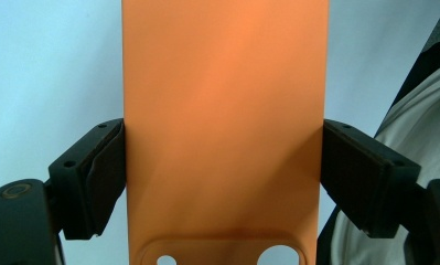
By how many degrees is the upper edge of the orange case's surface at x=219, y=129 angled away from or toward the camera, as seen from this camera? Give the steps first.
Normal (right, down, forward): [0.08, 0.09, -0.99]
Result: 5 degrees toward the camera.
